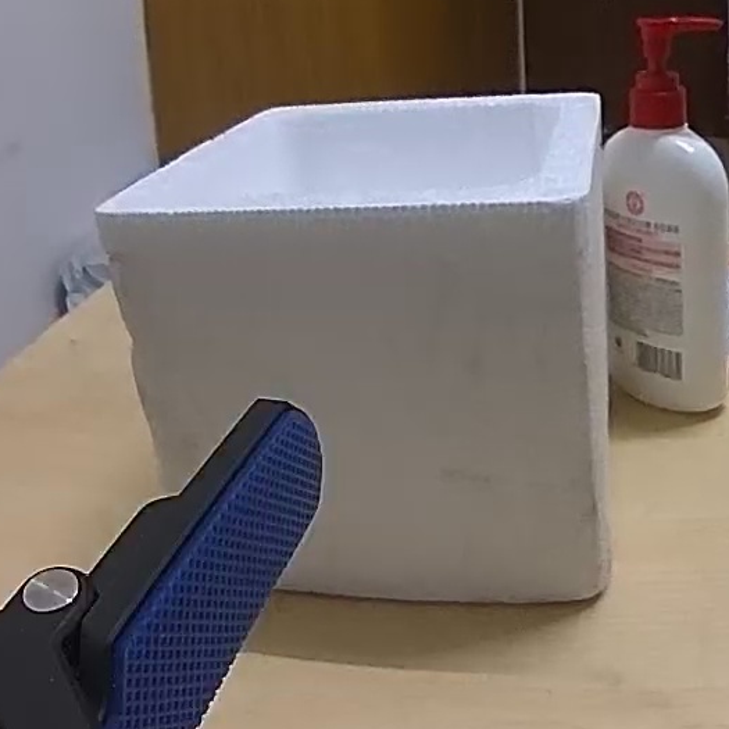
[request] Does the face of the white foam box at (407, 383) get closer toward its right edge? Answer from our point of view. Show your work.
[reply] Normal (right, down, forward): x=-0.27, y=0.47, z=-0.84
Result: yes
